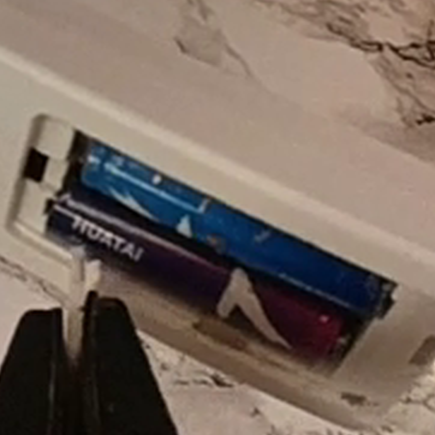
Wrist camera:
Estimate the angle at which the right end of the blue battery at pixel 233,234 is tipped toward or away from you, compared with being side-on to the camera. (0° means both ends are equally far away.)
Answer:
Away by 3 deg
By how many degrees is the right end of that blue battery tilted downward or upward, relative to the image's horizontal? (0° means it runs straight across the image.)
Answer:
Down by 26 deg
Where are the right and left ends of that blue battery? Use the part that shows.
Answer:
389,305 and 80,157
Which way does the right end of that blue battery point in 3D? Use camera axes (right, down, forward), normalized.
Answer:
x=0.89, y=0.45, z=0.02
